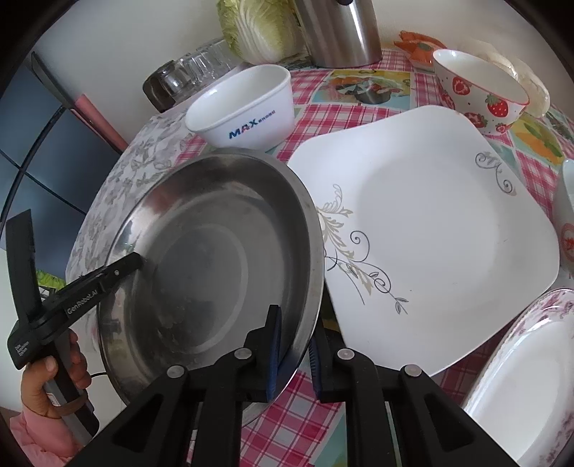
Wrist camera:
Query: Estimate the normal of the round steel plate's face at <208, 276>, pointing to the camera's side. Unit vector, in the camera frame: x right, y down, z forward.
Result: [-0.33, -0.42, -0.84]
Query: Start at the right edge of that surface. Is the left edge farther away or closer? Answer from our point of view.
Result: Farther away
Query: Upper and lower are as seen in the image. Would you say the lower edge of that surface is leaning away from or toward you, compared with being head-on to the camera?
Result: Toward
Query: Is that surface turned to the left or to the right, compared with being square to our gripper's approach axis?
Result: Left
